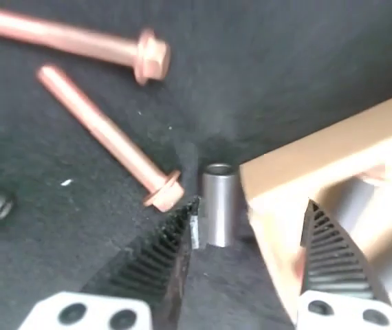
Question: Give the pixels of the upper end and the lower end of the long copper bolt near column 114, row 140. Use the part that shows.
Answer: column 42, row 66 and column 175, row 203

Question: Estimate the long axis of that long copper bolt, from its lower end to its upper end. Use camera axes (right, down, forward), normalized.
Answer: x=-0.69, y=-0.72, z=-0.06

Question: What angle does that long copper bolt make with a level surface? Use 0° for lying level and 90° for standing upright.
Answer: 10°

